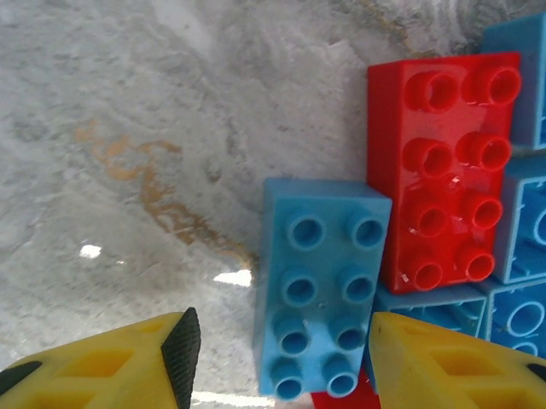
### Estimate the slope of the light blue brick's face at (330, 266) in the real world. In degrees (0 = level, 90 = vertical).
3°

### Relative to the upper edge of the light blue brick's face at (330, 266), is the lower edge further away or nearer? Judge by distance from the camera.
Further away

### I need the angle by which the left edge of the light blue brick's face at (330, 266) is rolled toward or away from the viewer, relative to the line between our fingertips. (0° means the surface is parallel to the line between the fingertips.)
8° toward

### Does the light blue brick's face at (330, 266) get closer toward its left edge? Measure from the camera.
Yes

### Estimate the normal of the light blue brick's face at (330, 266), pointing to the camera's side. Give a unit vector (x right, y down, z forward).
x=0.12, y=0.28, z=-0.95

